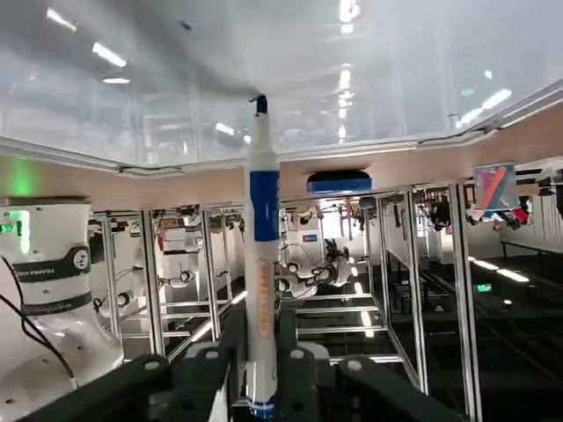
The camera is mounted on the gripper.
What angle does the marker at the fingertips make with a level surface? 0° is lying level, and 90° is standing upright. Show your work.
Ends: upper (x=263, y=95); lower (x=260, y=418)
Axis, lower to upper (right, down, forward): [0.01, -1.00, -0.08]
Up: [0.09, 1.00, 0.02]
Result: 83 deg

